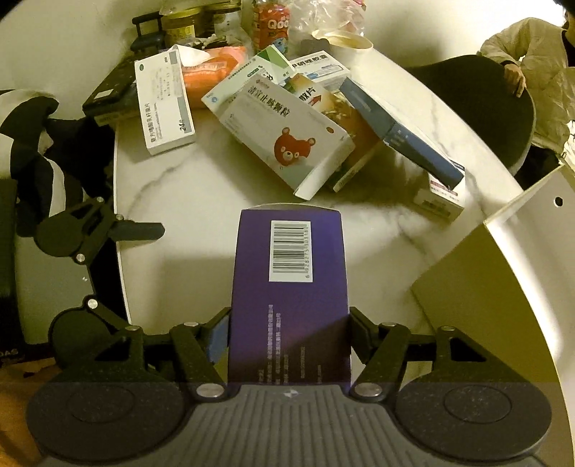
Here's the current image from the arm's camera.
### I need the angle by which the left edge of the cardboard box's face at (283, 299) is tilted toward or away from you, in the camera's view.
1 degree toward me.

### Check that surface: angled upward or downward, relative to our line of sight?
Upward.

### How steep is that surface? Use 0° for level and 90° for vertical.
2 degrees.

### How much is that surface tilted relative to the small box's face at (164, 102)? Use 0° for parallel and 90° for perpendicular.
36 degrees.

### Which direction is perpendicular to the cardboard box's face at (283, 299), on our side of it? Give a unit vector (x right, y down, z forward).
[0.04, -0.52, -0.86]

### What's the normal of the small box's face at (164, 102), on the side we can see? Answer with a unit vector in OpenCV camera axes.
[0.28, 0.04, -0.96]

